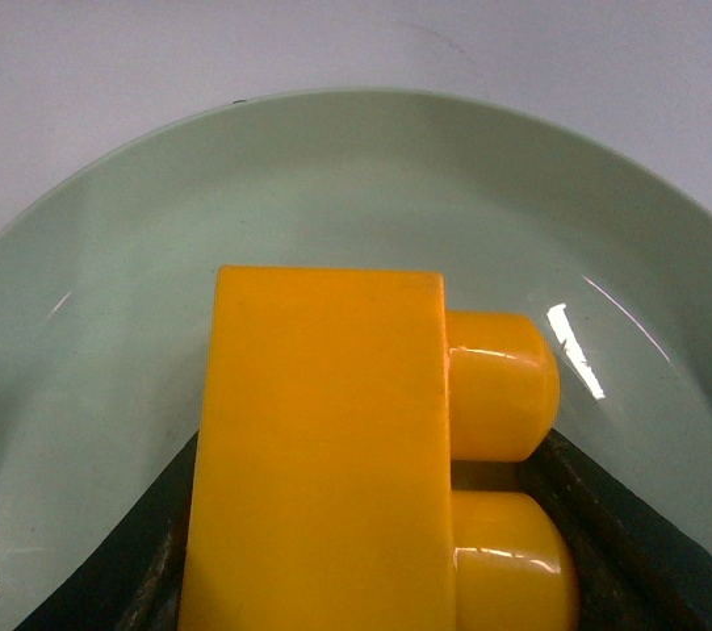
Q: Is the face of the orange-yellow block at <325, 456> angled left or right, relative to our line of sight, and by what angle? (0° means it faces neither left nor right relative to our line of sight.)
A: 2° right.
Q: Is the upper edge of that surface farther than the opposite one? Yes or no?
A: Yes.
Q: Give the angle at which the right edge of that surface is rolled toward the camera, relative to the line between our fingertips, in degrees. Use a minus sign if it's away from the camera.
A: -3
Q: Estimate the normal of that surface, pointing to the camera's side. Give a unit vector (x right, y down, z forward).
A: x=0.09, y=-0.40, z=-0.91
